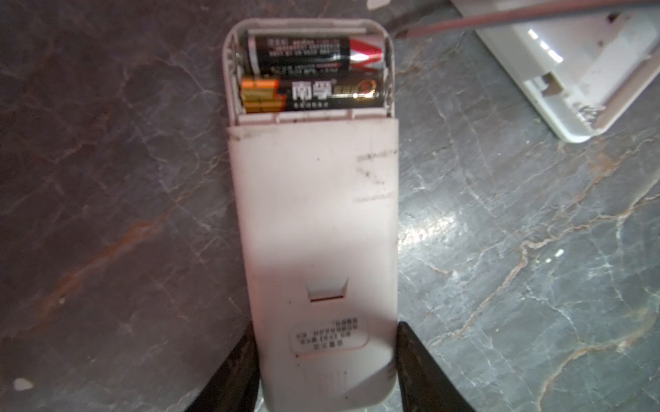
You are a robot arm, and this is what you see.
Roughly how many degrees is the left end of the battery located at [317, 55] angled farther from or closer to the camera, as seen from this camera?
4° closer
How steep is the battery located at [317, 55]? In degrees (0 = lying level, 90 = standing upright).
0°
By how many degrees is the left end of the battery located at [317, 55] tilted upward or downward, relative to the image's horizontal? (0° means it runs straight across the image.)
1° down
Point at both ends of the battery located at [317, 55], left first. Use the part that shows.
[248, 57] and [385, 54]
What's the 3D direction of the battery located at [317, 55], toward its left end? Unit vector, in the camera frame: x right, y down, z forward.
[-0.99, 0.07, -0.10]
